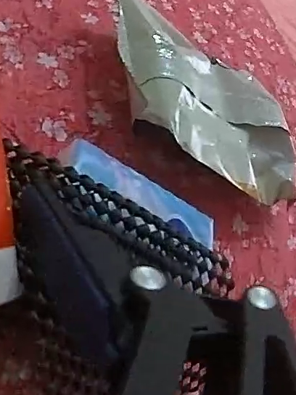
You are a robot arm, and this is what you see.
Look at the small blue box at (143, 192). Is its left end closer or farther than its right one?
closer

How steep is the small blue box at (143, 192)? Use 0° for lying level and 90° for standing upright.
2 deg

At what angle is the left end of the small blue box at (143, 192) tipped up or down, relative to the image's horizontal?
up by 31 deg

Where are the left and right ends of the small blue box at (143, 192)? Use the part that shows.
(66, 146) and (218, 239)

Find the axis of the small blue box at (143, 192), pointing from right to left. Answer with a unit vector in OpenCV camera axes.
[-0.80, -0.47, -0.38]

